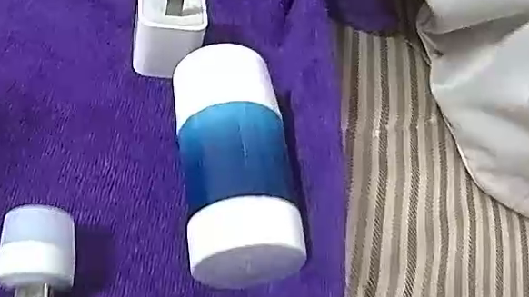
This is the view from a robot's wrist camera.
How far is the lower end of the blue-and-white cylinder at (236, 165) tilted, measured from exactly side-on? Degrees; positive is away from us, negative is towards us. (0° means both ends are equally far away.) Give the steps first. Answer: Ends: lower (252, 288); upper (215, 44)
Axis, upper to lower (right, down, forward): x=0.16, y=0.84, z=-0.52
Result: -32
